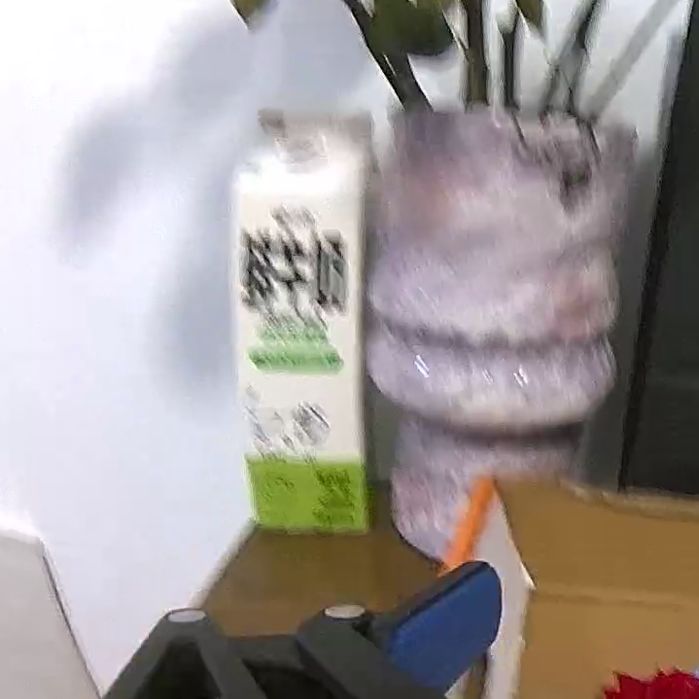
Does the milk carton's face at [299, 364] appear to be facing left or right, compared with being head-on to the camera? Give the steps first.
Normal (right, down, forward): [-0.16, 0.32, -0.93]
Result: Left
